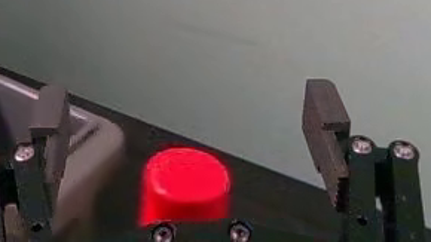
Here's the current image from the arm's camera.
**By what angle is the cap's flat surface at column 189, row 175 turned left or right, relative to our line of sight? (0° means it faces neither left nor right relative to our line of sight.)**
5 degrees right

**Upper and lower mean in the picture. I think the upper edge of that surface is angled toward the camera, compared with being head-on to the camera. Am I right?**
no

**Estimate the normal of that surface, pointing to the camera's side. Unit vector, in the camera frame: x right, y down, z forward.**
[0.08, -0.78, -0.61]

